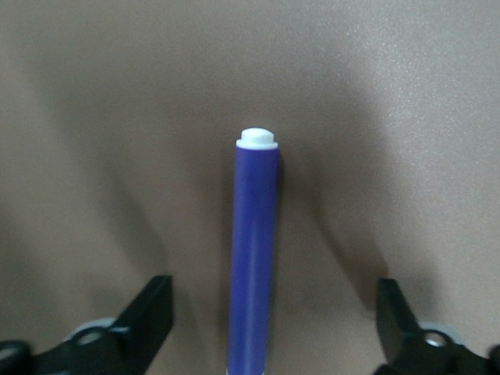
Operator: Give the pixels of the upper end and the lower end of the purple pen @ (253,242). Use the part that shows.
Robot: (260,128) and (245,374)
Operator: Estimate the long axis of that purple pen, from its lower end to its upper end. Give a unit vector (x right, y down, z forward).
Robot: (0.05, -0.96, -0.26)
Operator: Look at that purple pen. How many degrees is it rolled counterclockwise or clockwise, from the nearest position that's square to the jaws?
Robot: 5 deg clockwise
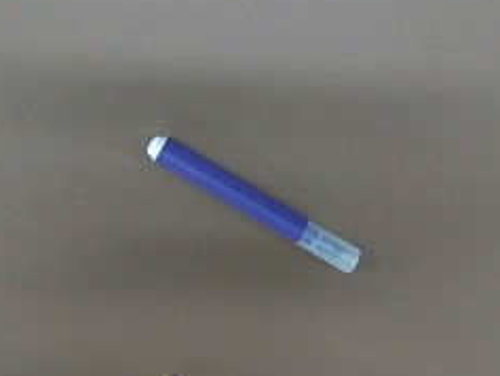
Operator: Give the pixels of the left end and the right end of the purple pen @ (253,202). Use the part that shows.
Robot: (150,142) and (357,263)
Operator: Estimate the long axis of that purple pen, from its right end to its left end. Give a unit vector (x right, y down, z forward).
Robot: (-0.86, -0.50, -0.13)
